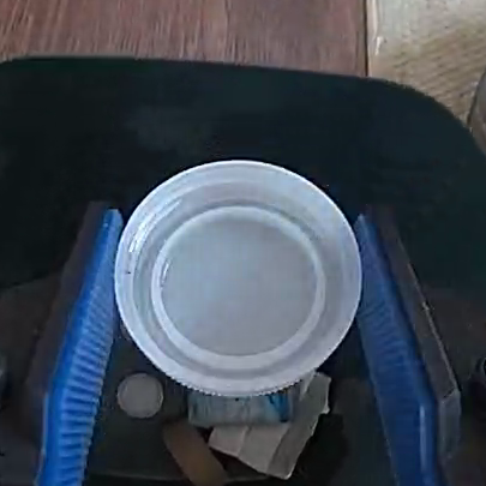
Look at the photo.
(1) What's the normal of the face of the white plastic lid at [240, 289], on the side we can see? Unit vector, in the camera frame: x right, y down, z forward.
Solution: [0.02, -0.28, -0.96]
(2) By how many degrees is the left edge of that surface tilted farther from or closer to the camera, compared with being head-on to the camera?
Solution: 1 degree closer
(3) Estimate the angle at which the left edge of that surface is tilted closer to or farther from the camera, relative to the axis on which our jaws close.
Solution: 0 degrees
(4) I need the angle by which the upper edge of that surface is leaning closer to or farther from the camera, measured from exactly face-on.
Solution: 13 degrees farther
